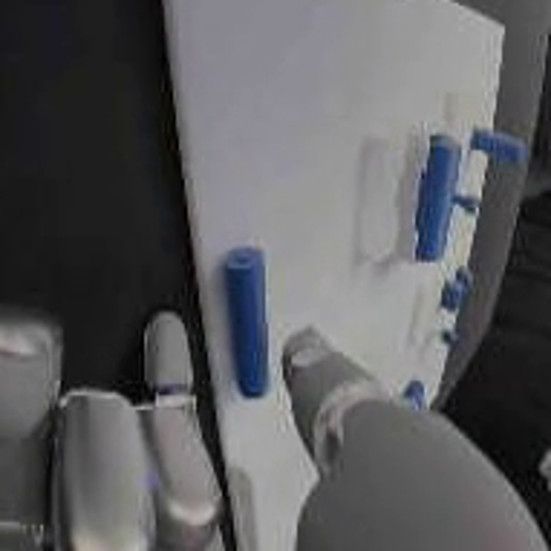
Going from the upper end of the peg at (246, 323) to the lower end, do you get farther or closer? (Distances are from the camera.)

Farther

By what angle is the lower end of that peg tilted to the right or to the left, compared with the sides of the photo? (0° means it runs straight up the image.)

4 deg to the right

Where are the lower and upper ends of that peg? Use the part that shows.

(251, 397) and (241, 247)

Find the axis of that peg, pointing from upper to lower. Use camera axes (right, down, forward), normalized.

(0.03, 0.88, 0.48)

